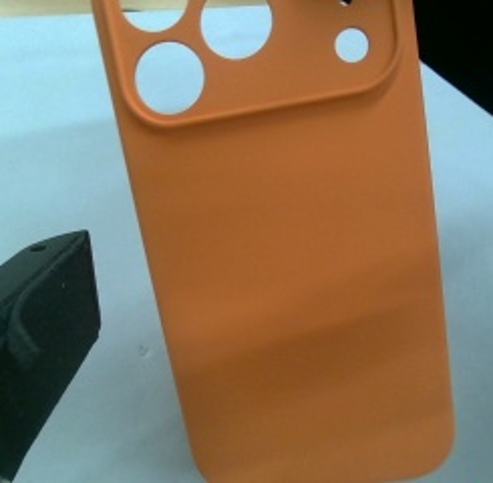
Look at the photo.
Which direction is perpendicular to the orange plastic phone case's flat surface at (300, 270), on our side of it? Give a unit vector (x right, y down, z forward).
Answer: x=-0.04, y=0.18, z=-0.98
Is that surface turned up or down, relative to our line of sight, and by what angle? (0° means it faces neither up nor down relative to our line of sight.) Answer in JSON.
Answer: {"direction": "down", "degrees": 14}
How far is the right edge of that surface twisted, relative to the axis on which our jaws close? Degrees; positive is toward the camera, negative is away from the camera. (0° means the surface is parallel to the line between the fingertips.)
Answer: 1
